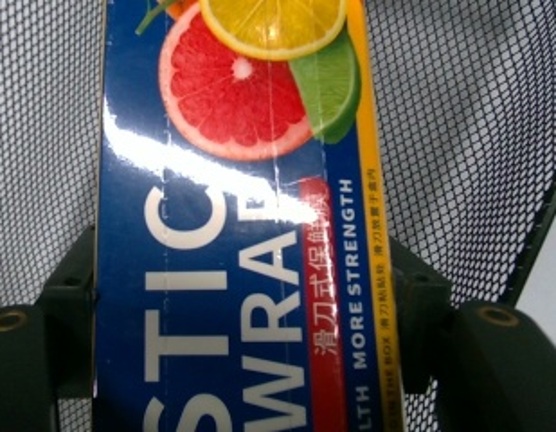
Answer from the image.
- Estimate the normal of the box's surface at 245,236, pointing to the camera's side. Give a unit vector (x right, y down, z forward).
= [0.13, -0.17, -0.98]
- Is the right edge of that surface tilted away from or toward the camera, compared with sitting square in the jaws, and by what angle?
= Toward by 5 deg.
